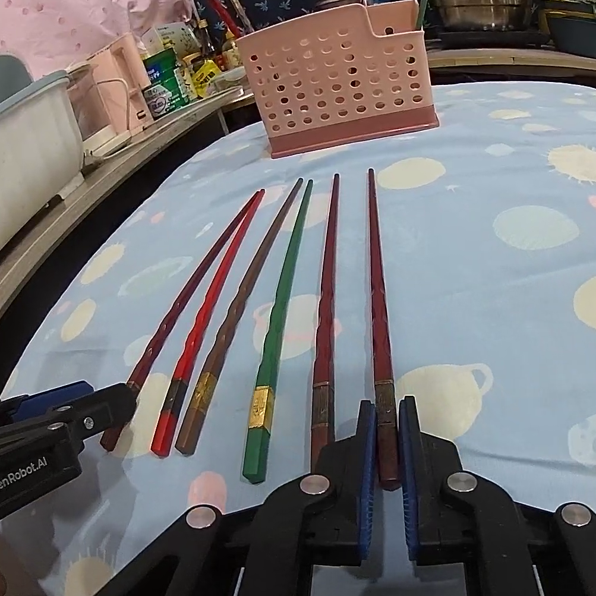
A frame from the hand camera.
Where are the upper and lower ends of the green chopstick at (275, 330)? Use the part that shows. (311, 180) and (252, 483)
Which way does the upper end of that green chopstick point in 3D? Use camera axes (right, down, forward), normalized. x=0.11, y=-0.66, z=0.74
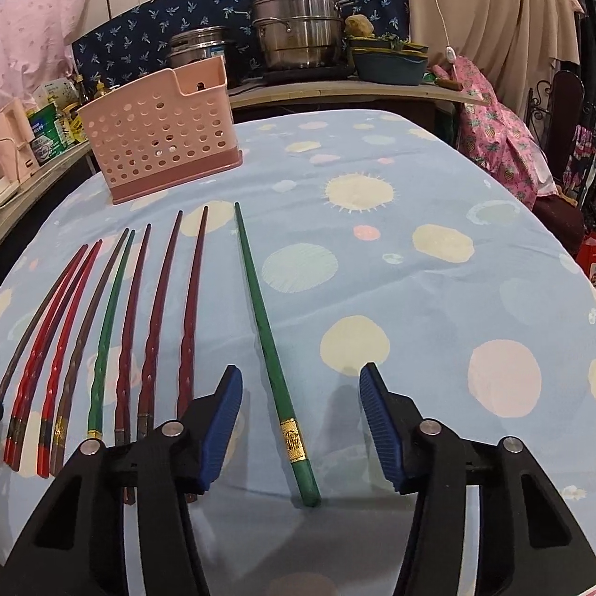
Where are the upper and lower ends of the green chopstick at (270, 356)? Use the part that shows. (236, 202) and (313, 506)
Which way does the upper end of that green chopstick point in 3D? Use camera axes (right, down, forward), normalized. x=-0.26, y=-0.69, z=0.68
